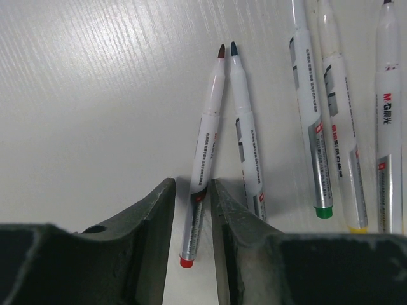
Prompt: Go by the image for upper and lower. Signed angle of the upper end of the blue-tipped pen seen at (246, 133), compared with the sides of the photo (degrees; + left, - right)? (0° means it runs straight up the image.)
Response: 8

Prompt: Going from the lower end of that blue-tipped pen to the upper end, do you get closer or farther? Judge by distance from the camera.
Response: closer

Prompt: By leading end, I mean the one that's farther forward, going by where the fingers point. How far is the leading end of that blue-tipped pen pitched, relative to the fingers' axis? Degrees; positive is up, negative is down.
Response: 52

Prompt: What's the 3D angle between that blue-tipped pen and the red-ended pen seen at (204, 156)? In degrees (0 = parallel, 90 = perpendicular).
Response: 19°

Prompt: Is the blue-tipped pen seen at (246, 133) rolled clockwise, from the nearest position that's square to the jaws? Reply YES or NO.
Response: NO

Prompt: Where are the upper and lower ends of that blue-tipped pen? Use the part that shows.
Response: (233, 42) and (258, 222)

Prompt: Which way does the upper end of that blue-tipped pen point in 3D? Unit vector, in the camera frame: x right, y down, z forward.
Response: [-0.17, -0.97, -0.19]

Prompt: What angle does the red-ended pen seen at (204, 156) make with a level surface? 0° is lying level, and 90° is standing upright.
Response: 1°

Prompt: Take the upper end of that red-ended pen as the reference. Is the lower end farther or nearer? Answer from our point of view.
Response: farther

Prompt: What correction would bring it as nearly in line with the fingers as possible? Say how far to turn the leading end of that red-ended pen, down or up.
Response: turn it 56° down

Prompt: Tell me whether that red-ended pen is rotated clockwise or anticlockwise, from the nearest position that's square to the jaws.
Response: clockwise

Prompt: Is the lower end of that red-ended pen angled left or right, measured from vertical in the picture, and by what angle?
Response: 9° left

